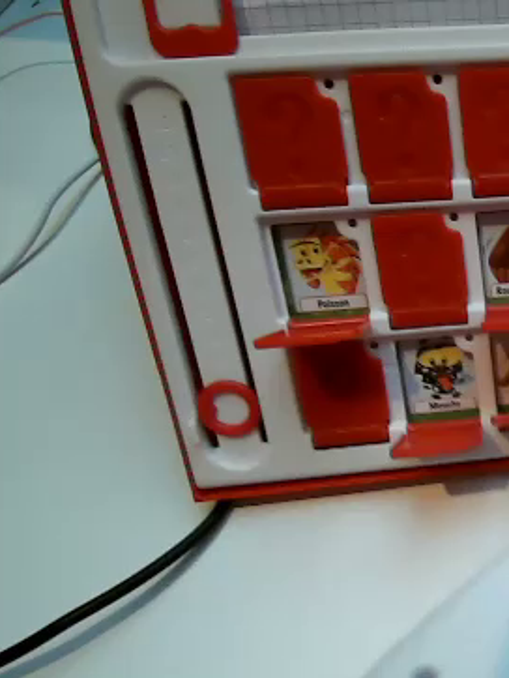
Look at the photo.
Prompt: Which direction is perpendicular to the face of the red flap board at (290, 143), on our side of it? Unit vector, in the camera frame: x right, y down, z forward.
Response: (-0.32, 0.21, -0.92)

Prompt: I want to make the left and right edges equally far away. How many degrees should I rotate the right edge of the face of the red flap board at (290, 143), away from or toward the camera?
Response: Turn it away from the camera by 15 degrees

